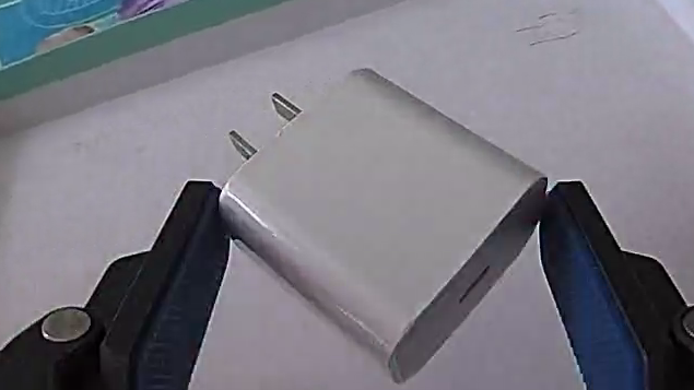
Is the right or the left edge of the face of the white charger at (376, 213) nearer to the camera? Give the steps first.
Normal (right, down, forward): (-0.19, -0.35, -0.92)
Result: right

